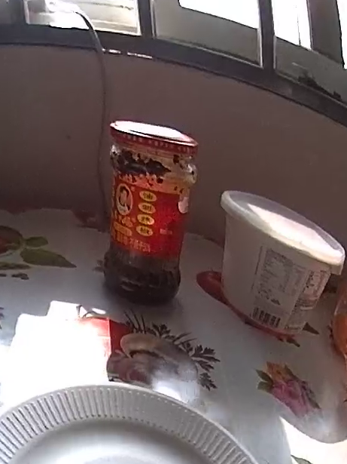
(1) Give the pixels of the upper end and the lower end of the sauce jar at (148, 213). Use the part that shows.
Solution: (153, 124) and (136, 302)
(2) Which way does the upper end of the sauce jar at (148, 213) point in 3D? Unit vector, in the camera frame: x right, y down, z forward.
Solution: (0.20, -0.93, -0.30)
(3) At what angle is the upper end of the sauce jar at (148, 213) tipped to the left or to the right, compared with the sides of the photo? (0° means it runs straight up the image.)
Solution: 5 degrees to the right.
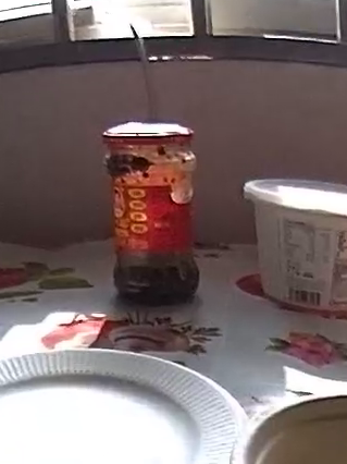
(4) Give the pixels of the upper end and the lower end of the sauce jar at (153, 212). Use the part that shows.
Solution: (151, 122) and (154, 304)
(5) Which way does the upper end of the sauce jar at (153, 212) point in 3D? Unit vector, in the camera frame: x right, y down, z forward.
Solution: (0.02, -0.98, -0.22)
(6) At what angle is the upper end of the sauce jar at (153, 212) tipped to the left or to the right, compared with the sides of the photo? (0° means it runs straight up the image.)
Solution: 1 degree to the left.
